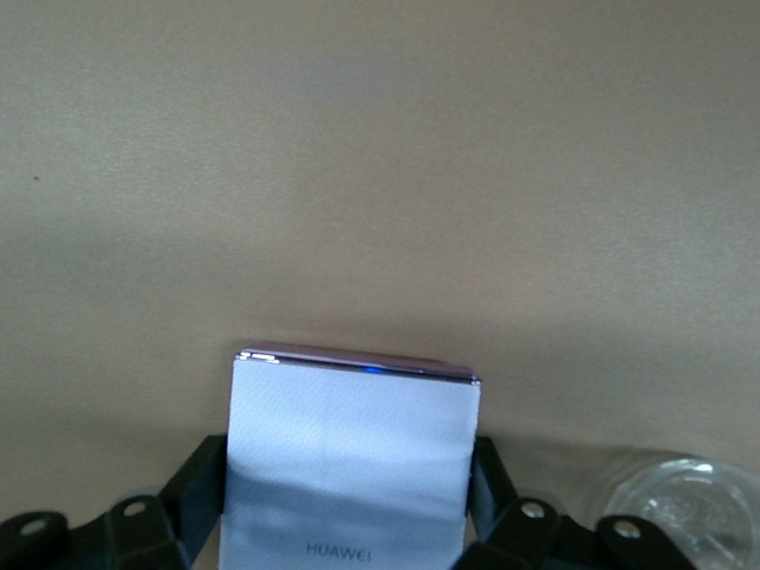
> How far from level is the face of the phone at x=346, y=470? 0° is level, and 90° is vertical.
4°
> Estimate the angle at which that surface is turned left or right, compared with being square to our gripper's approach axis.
2° left
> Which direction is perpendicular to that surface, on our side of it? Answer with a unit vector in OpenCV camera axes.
[-0.04, 0.04, -1.00]
